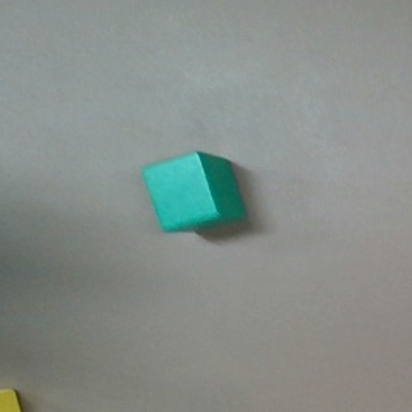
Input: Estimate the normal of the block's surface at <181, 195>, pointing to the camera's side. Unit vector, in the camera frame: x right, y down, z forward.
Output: (-0.43, -0.02, -0.90)
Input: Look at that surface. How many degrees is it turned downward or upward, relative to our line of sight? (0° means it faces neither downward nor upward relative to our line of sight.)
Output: up by 2°
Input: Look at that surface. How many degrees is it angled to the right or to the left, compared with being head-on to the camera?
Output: left by 27°
